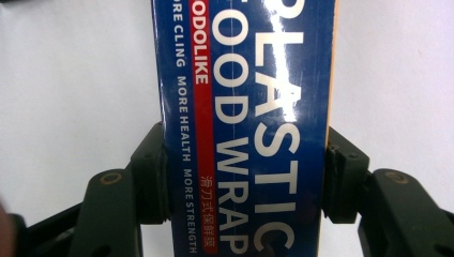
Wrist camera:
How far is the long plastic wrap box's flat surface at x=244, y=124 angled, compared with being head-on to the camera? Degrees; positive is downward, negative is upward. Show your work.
Normal (right, down, forward): [0.04, 0.21, -0.98]
Result: 11
